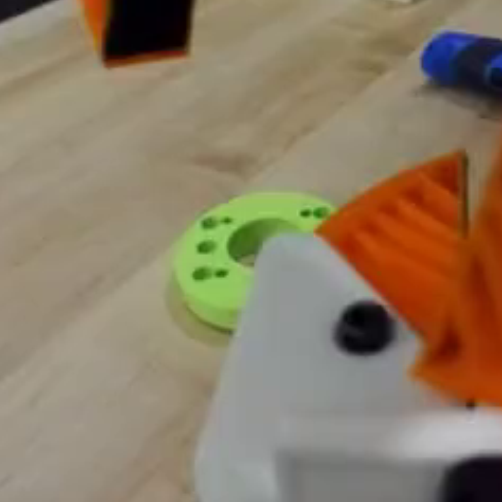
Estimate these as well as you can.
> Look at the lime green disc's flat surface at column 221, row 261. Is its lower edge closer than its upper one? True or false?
true
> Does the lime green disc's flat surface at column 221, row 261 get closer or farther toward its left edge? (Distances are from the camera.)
farther
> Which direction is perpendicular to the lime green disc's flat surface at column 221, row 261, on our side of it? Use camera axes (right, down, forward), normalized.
(-0.13, -0.74, -0.66)
